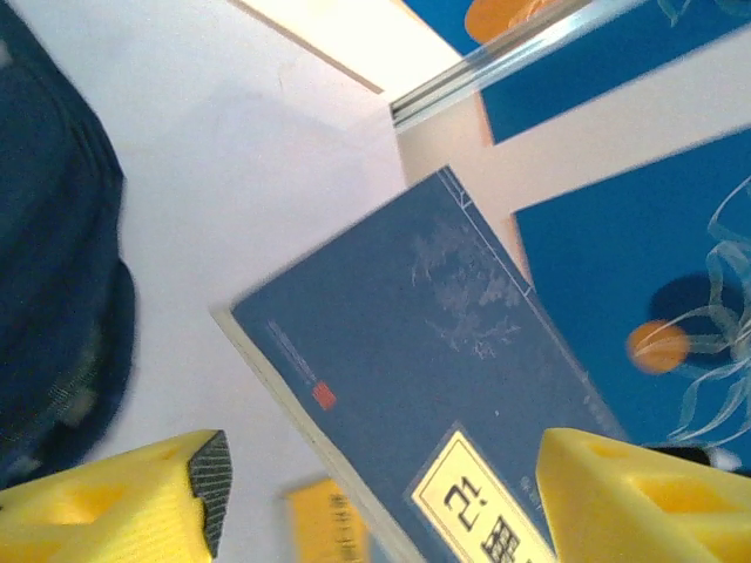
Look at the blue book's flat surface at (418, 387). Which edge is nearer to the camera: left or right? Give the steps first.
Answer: Normal (right, down, forward): (0.54, -0.35, -0.76)
Result: the left edge
